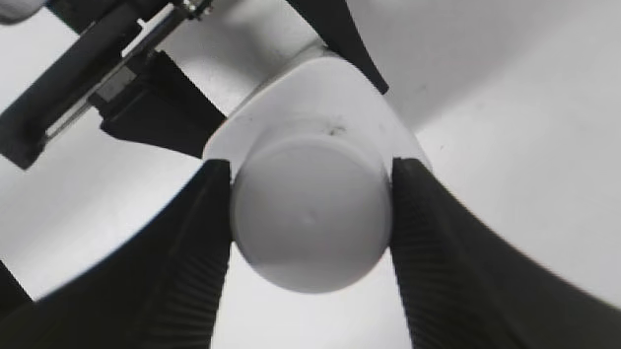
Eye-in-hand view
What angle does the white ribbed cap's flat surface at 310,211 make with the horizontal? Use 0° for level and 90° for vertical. 1°
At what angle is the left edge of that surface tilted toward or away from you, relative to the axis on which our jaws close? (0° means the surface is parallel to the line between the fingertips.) 9° away from me
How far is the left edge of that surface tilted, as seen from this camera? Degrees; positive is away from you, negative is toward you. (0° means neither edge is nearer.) 8
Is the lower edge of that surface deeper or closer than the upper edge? deeper
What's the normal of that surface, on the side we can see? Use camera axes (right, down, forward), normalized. [-0.14, 0.33, -0.94]
